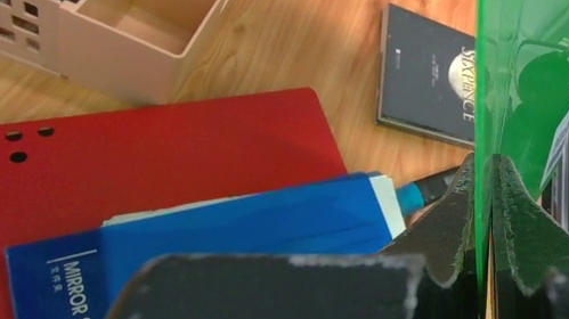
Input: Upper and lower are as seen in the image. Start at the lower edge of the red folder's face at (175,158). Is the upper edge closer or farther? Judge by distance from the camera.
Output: Farther
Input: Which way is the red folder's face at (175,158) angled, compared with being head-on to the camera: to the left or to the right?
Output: Right
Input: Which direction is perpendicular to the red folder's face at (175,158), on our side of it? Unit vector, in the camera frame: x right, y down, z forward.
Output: x=0.29, y=-0.39, z=-0.87
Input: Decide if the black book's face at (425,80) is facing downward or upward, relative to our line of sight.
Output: Up
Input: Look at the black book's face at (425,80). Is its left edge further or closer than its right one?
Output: Closer
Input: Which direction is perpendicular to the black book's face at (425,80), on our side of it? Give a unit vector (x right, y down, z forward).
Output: x=0.26, y=-0.34, z=-0.91
